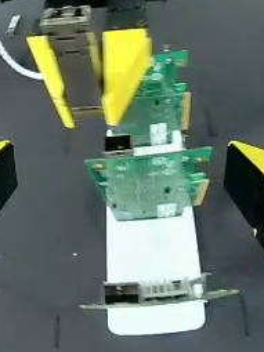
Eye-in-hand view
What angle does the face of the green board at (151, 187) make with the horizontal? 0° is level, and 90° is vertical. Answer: 89°
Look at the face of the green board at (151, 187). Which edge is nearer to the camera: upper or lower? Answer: upper
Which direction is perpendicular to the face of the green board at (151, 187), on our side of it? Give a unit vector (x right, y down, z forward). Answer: [0.05, 0.91, -0.41]
